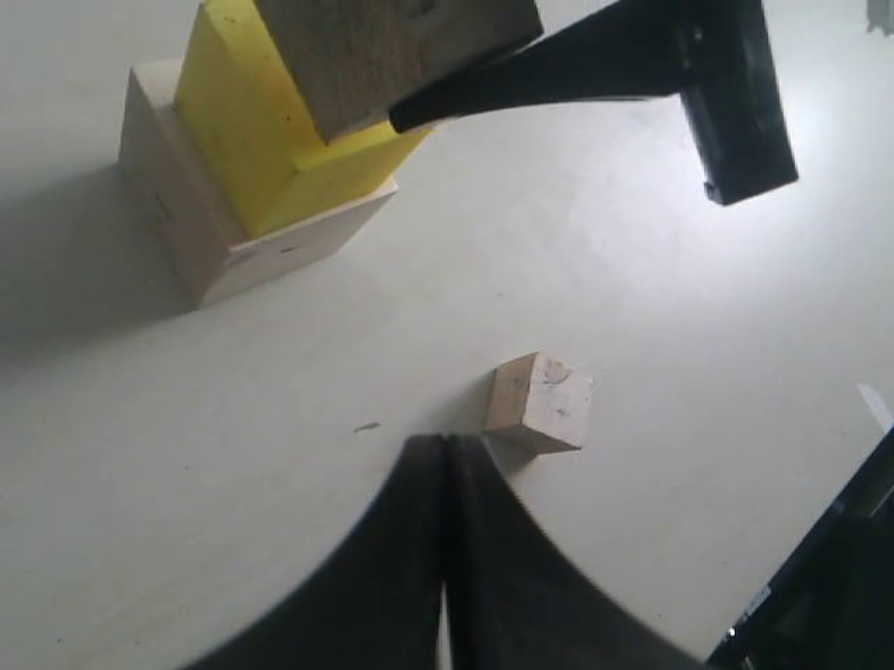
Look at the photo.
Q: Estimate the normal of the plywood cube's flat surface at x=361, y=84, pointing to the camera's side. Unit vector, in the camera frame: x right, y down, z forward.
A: (-0.68, 0.47, -0.57)
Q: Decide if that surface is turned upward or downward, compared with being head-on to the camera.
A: Downward.
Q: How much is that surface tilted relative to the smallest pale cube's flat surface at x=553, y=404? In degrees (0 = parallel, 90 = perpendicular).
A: 86°.
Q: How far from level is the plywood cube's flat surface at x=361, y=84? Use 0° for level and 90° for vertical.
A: 87°.
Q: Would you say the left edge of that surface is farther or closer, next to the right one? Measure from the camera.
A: Farther.
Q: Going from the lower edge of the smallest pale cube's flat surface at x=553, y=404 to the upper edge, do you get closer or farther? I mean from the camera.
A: Farther.
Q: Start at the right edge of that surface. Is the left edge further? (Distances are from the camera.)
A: Nope.
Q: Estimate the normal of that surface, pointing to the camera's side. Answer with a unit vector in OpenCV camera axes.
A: (0.47, -0.21, -0.86)
